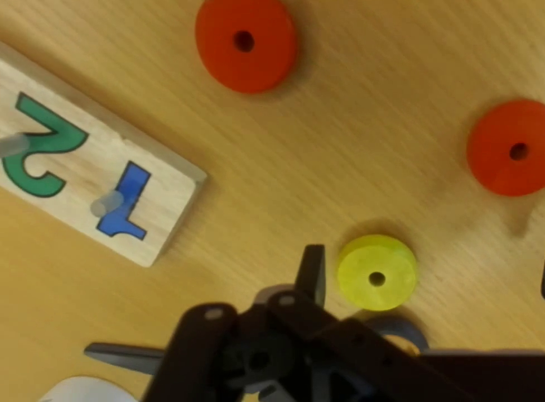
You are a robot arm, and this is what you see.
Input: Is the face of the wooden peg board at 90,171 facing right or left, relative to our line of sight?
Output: left
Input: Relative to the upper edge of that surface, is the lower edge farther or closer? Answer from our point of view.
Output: farther
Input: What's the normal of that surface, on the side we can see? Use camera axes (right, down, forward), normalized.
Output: [-0.25, 0.40, -0.88]
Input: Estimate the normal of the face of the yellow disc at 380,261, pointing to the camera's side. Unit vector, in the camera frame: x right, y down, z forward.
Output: [-0.25, 0.35, -0.90]
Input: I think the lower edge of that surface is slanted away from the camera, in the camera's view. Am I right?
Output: yes
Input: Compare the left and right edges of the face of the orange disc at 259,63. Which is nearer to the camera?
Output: right
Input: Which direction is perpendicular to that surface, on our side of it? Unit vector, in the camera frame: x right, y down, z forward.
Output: [-0.26, 0.39, -0.88]
